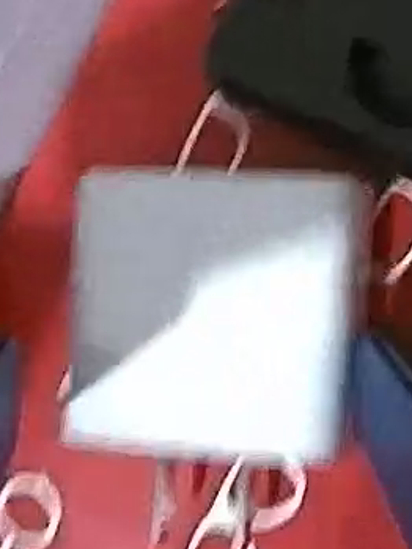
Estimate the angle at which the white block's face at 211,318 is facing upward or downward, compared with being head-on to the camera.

upward by 1 degree

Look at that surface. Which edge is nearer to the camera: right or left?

the right edge

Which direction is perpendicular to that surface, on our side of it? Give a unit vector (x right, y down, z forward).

[-0.23, -0.05, -0.97]

